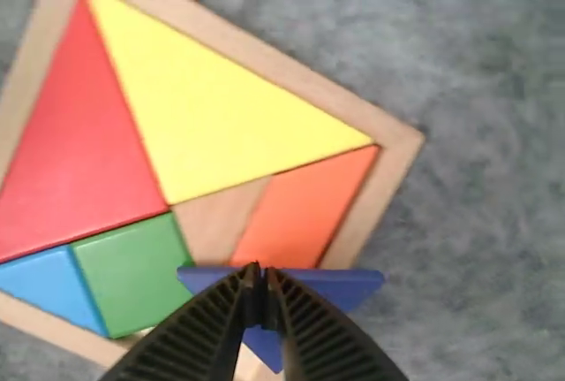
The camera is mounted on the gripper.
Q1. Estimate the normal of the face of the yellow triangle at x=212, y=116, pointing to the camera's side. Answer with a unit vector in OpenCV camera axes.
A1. (0.03, 0.13, -0.99)

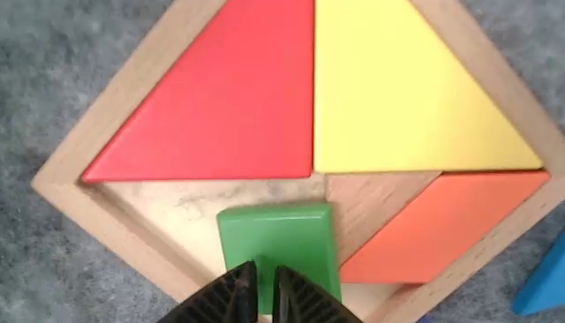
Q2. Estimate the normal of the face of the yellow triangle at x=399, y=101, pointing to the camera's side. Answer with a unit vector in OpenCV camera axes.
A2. (0.02, 0.19, -0.98)

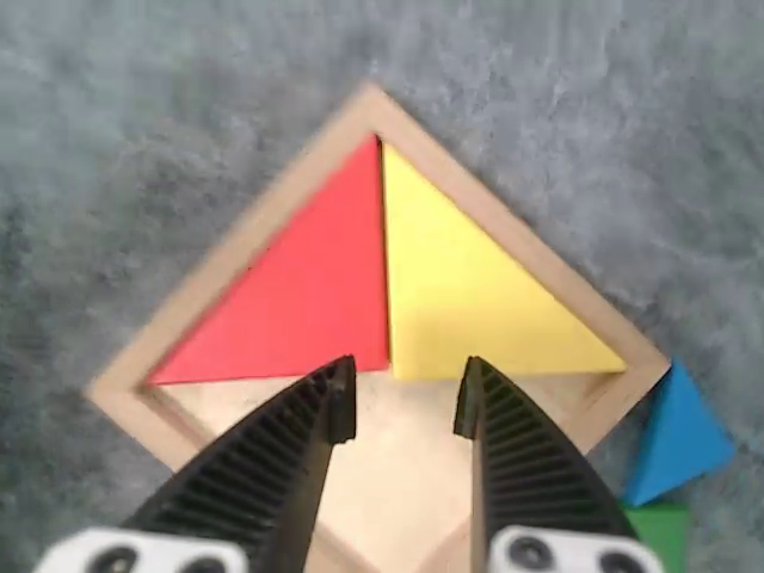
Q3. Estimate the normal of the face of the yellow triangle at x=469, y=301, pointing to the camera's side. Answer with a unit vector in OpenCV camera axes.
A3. (0.04, 0.06, -1.00)

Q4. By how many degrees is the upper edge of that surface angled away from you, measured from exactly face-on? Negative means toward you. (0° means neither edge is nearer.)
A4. -5

